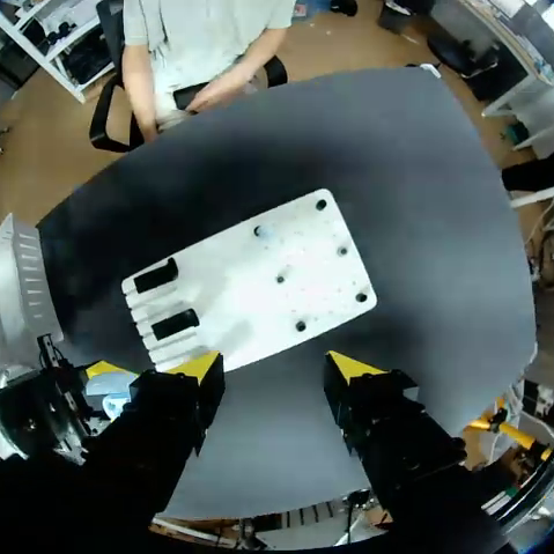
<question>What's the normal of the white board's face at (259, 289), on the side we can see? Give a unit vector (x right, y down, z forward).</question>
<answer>[0.02, 0.01, -1.00]</answer>
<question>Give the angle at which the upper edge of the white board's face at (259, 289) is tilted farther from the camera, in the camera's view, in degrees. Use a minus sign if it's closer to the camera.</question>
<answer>-3</answer>
